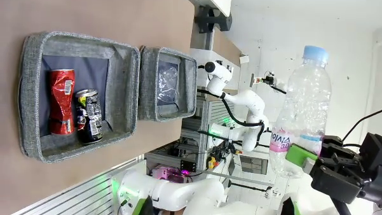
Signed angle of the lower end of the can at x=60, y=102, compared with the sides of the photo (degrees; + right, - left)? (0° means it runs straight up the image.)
-1

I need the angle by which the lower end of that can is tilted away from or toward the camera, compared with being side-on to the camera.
8° away from the camera

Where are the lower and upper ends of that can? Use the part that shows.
x=60, y=134 and x=62, y=69

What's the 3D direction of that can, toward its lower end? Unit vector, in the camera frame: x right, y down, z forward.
[-0.13, 0.98, 0.13]

